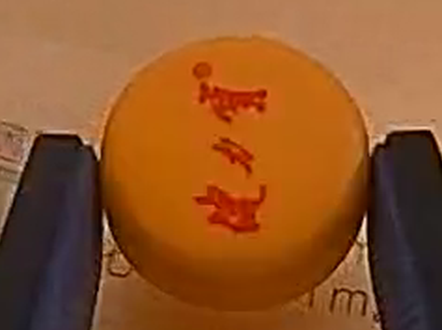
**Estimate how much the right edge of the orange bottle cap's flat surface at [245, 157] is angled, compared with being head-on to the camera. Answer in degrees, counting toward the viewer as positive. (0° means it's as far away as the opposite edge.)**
-3

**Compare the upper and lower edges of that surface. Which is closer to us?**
Lower

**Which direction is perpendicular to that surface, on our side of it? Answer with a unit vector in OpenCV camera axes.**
[0.03, -0.41, -0.91]

